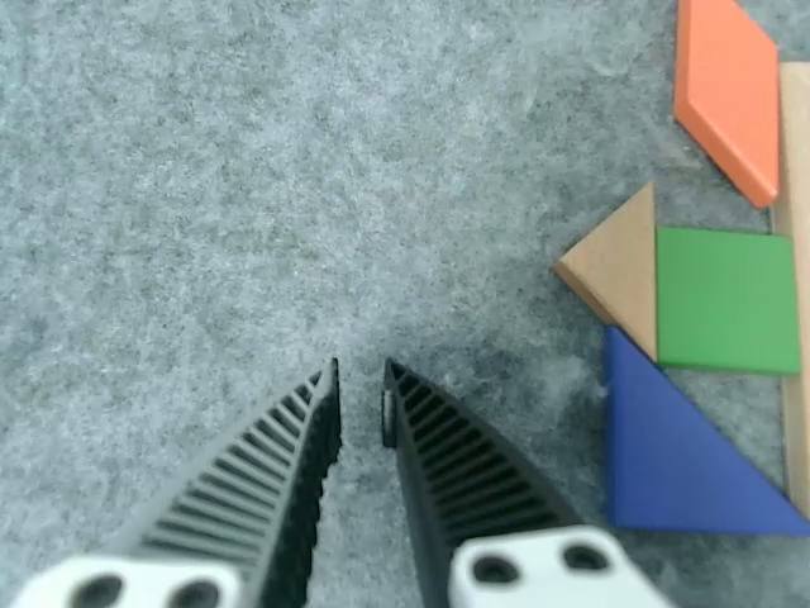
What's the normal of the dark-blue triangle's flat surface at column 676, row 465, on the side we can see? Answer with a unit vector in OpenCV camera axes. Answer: (0.00, -0.21, -0.98)
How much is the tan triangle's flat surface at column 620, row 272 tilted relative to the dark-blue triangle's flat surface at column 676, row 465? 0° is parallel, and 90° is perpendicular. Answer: 2 degrees
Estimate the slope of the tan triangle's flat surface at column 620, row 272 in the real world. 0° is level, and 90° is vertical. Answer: 2 degrees
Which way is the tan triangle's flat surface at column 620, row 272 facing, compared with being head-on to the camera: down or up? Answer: up
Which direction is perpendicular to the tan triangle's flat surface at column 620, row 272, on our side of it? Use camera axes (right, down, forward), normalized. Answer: (0.00, -0.24, -0.97)
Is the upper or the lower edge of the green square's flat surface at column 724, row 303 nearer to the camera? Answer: the lower edge
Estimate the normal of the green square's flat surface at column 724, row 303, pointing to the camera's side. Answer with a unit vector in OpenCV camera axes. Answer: (-0.01, -0.21, -0.98)
